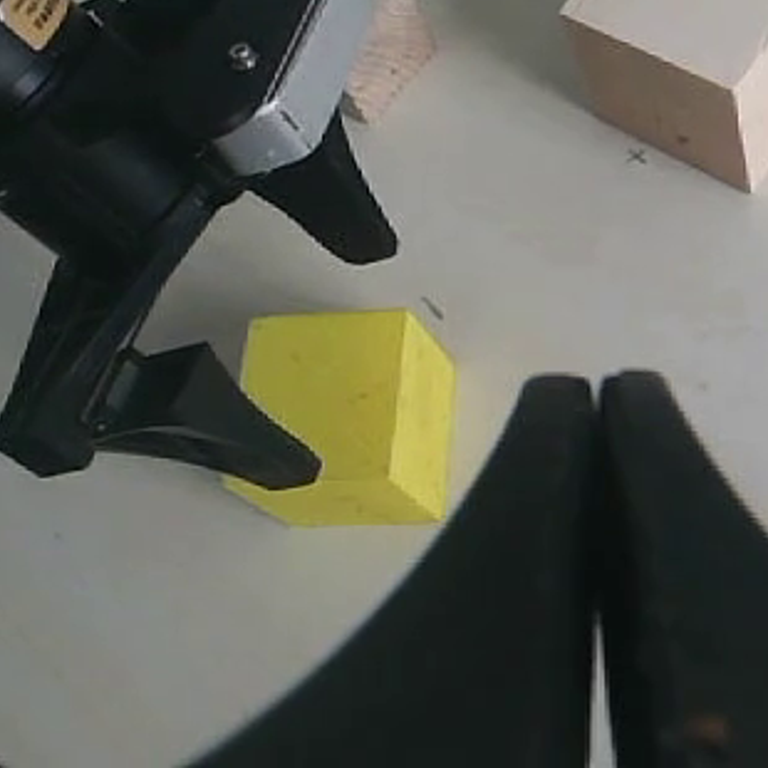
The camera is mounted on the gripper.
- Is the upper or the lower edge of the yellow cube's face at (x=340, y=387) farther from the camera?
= The upper edge
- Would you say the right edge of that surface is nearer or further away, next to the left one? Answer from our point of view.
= Nearer
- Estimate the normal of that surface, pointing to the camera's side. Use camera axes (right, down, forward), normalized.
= x=-0.34, y=-0.33, z=-0.88
